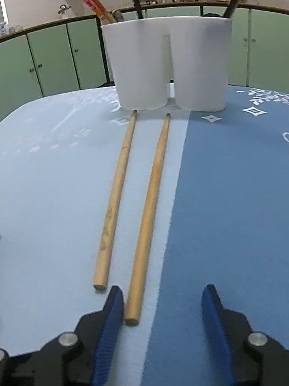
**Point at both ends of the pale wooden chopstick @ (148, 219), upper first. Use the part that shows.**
(167, 113) and (131, 325)

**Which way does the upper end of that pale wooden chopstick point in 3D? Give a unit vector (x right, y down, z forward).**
x=0.14, y=-0.65, z=0.74

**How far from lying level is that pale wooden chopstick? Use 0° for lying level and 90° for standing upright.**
0°

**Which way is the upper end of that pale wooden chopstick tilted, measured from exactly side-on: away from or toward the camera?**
Away

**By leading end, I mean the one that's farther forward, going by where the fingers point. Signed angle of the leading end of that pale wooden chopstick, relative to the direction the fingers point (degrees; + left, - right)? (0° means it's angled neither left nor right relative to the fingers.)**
-6

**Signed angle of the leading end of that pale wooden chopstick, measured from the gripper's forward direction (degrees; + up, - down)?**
35

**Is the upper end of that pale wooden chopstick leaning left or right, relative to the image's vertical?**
Right

